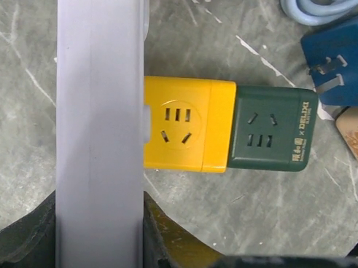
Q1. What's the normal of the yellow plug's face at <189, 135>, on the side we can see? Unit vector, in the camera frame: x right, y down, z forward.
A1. [0.12, 0.13, -0.99]

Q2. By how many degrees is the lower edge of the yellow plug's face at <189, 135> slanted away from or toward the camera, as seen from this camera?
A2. 8 deg away

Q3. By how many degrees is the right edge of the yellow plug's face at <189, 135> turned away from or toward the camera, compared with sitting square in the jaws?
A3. 4 deg toward

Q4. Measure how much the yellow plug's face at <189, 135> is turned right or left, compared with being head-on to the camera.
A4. 9 deg right

